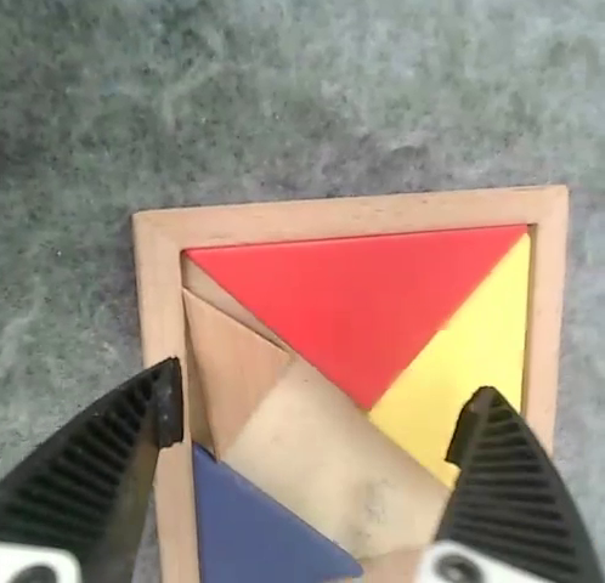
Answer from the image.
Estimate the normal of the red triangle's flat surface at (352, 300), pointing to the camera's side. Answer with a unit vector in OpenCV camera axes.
[0.37, 0.18, -0.91]
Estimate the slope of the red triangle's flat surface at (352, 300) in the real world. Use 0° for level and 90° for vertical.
1 degree
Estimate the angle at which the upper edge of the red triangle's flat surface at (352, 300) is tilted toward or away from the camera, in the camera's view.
13 degrees toward
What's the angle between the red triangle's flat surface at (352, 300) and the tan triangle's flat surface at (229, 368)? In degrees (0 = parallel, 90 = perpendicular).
1 degree
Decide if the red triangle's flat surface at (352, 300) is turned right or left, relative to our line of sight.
right
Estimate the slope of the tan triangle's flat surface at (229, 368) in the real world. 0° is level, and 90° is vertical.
1 degree
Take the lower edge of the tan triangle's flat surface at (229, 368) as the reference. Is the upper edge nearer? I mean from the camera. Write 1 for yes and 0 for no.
1
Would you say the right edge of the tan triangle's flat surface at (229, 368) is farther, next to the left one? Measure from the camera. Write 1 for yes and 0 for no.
1
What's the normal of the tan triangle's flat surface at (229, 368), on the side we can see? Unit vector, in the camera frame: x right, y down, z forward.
[0.37, 0.19, -0.91]
